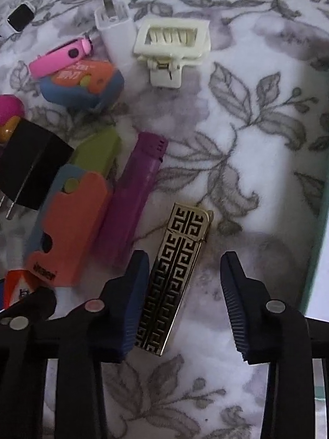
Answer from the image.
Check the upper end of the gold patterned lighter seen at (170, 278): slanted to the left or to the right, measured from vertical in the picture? right
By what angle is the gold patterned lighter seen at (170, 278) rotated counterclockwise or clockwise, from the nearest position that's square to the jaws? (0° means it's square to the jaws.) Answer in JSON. {"direction": "CW", "degrees": 20}
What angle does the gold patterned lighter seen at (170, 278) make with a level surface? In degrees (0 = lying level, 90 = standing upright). 0°
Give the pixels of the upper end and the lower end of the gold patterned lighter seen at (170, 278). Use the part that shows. (193, 204) and (146, 352)
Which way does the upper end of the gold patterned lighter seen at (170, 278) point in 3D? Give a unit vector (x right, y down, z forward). [0.31, -0.94, 0.10]
